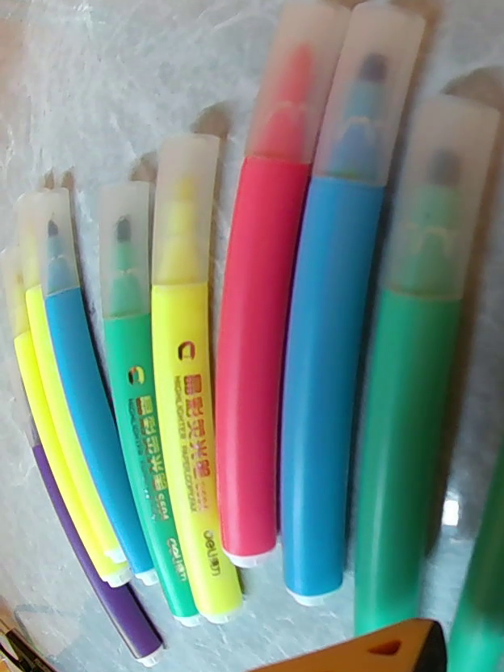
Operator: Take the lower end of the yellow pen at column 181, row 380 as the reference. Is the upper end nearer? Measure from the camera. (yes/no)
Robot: Yes
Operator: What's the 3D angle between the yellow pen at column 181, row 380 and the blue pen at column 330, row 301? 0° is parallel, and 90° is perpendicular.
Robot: 7 degrees
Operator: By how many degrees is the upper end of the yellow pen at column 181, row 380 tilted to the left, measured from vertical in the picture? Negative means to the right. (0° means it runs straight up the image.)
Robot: 3
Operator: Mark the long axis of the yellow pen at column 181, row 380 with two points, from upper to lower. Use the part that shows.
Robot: column 193, row 135 and column 220, row 623
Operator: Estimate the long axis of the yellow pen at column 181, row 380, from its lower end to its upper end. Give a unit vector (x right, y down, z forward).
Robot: [-0.01, -0.99, -0.12]
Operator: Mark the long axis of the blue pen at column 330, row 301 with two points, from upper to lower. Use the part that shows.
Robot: column 391, row 6 and column 316, row 605
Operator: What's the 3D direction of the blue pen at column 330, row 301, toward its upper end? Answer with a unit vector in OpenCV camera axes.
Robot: [0.07, -0.98, -0.20]
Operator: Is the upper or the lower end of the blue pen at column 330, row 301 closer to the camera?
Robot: Upper
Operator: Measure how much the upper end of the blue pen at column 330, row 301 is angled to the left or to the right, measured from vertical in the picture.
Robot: 7 degrees right
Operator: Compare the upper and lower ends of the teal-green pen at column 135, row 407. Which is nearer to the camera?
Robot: Upper
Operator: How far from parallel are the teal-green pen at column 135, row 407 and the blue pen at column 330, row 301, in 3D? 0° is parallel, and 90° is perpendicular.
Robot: 10 degrees
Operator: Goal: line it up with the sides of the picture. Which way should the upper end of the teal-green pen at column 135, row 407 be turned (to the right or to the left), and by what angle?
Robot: Turn it 8 degrees right
